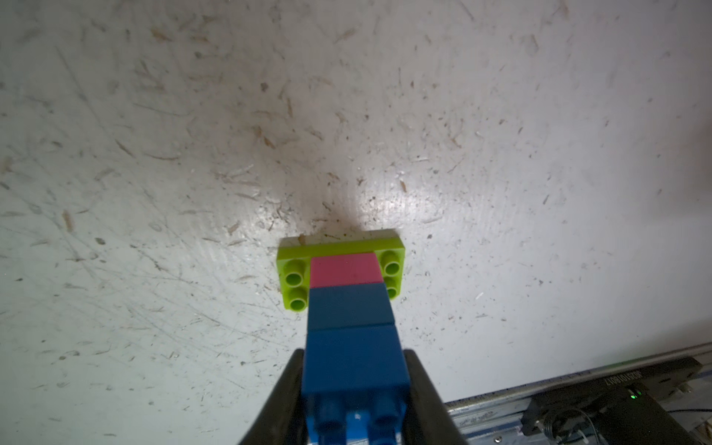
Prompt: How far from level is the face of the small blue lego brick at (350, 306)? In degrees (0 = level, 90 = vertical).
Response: 88°

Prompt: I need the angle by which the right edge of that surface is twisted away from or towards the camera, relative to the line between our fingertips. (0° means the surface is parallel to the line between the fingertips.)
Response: 0°

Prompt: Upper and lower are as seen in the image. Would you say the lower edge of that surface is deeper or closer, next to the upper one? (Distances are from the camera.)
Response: closer

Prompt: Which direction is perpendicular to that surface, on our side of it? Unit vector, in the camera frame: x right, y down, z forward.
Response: [0.00, -0.87, -0.48]

